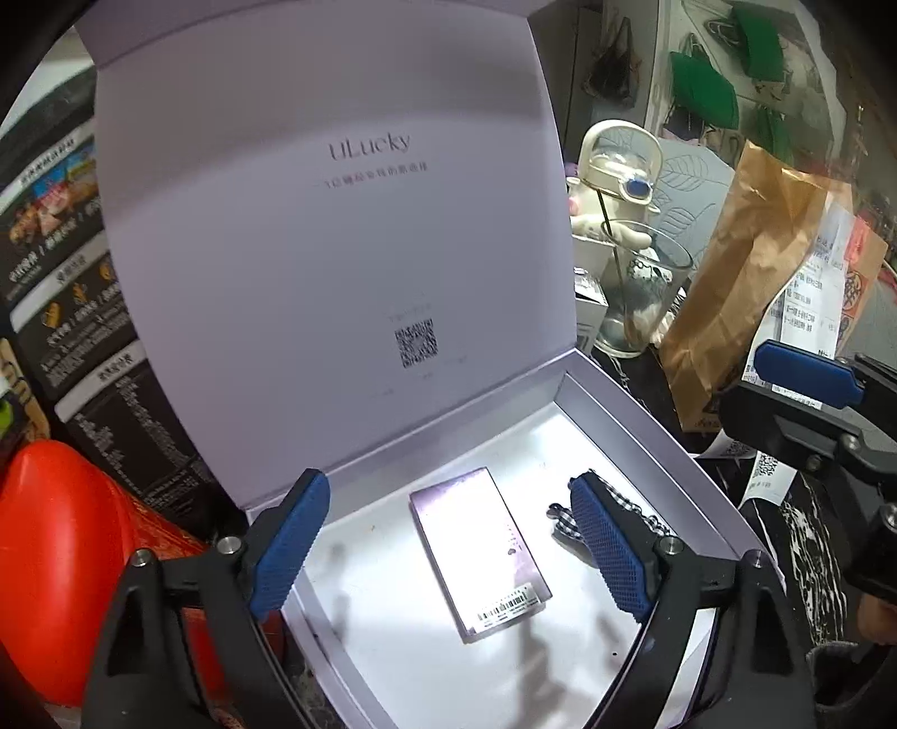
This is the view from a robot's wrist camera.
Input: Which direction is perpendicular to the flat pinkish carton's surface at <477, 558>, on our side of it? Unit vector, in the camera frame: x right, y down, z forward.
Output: (0.02, -0.68, -0.73)
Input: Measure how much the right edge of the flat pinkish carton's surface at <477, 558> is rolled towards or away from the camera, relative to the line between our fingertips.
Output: 0°
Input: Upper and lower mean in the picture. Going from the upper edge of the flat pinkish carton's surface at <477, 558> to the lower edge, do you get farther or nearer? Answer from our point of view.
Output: Nearer
